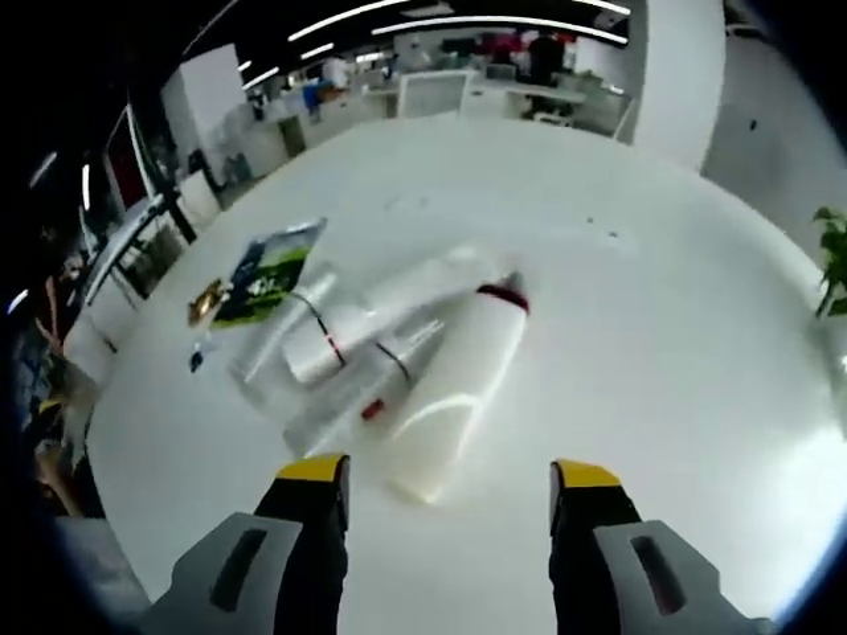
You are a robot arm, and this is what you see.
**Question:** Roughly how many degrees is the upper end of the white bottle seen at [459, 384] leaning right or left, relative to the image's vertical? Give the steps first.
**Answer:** Ends: upper [514, 276]; lower [400, 489]
Result: right by 28 degrees

